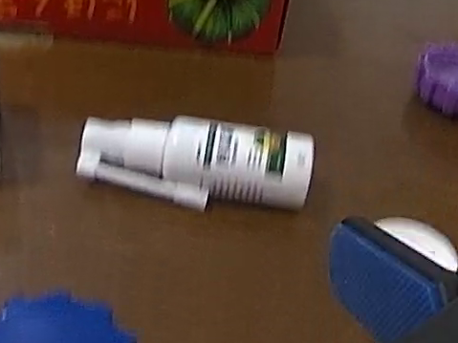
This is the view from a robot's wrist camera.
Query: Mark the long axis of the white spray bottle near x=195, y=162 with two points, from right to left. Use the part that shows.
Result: x=312, y=173 and x=77, y=148
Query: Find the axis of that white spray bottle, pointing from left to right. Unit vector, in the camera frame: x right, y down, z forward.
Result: x=0.99, y=0.11, z=-0.08
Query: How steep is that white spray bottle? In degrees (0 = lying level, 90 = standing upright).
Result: 6 deg
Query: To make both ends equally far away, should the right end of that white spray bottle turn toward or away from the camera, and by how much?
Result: Turn it 8 deg away from the camera
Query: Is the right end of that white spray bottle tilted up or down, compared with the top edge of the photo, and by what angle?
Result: 6 deg down
